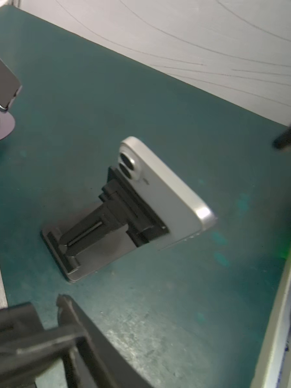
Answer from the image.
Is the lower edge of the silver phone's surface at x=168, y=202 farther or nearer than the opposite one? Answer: Farther.
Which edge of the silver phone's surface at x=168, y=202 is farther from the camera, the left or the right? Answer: The left edge.
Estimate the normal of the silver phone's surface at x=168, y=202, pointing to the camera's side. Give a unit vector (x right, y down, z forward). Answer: (-0.78, 0.55, -0.30)
